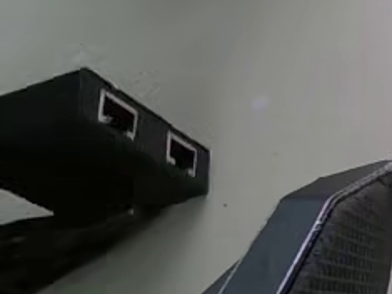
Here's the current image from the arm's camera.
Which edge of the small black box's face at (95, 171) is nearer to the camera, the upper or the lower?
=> upper
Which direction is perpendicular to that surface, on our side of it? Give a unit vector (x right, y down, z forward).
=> (0.00, 0.78, -0.62)
